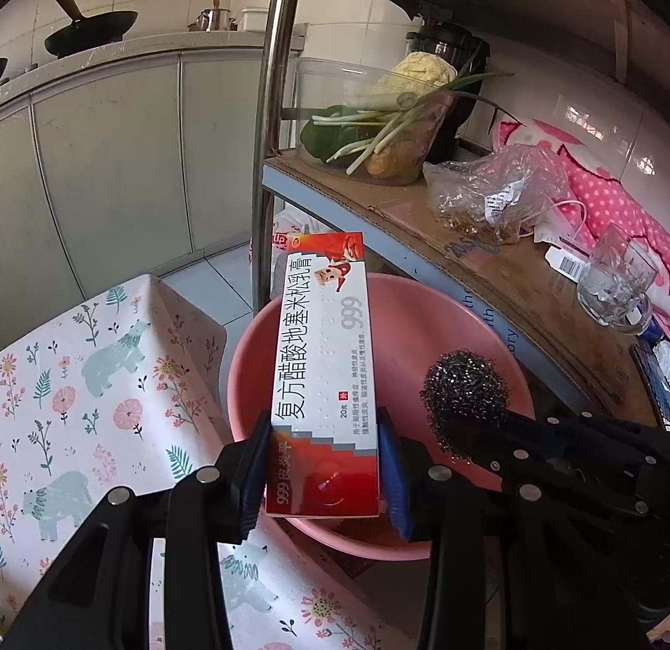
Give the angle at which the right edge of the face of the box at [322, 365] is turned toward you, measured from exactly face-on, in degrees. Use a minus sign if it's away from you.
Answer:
8
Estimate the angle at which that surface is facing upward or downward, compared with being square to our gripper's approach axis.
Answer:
Upward by 45°
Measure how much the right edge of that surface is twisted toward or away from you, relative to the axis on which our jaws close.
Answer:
Toward me by 7°
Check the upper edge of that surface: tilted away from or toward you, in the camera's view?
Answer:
Away from me
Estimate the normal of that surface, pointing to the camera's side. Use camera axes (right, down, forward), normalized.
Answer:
x=-0.08, y=-0.53, z=-0.84
